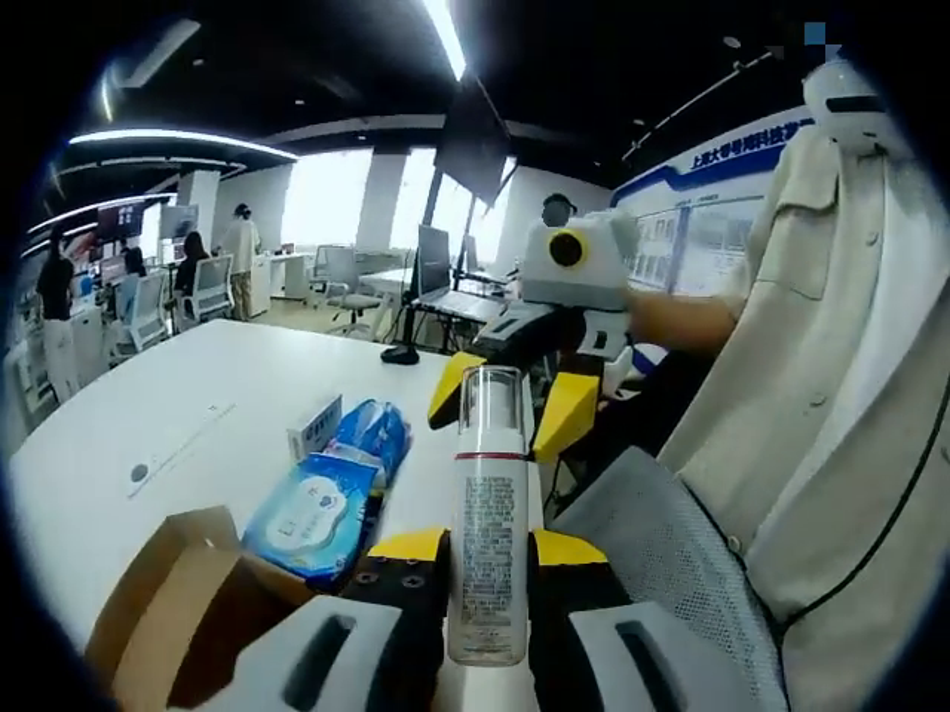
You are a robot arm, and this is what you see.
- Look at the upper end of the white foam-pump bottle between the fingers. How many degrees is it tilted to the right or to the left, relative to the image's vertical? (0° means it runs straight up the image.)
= 2° to the right
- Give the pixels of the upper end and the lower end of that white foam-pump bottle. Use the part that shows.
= (494, 367) and (482, 665)
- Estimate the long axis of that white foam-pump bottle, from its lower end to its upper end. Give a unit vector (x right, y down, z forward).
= [0.06, -0.84, 0.54]
